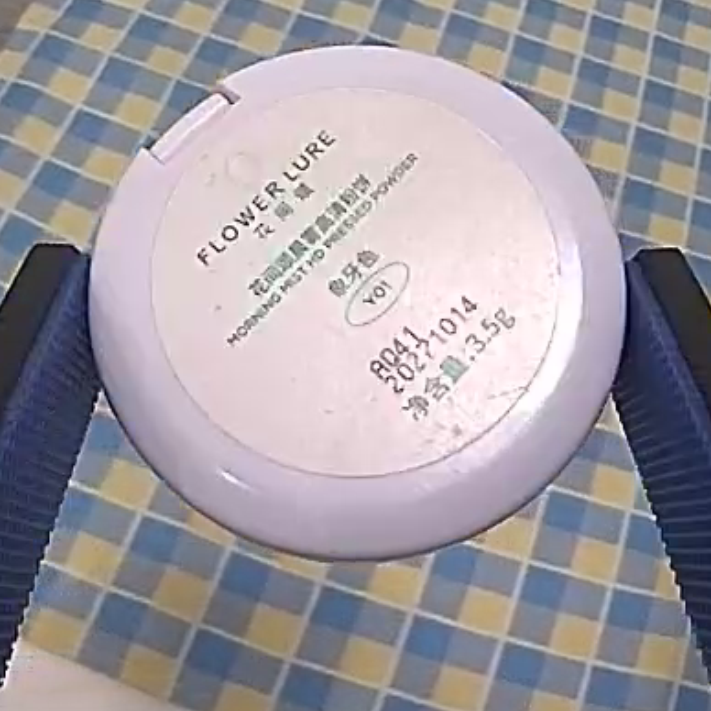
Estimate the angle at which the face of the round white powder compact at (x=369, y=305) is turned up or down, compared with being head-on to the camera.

12 degrees up.

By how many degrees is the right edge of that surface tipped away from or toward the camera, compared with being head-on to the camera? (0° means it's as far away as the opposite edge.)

1 degree away from the camera.

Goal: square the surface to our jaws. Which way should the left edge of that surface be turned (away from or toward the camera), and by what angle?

Turn it 1 degree toward the camera.

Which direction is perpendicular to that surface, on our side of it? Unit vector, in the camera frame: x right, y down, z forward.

(0.00, -0.16, -0.99)

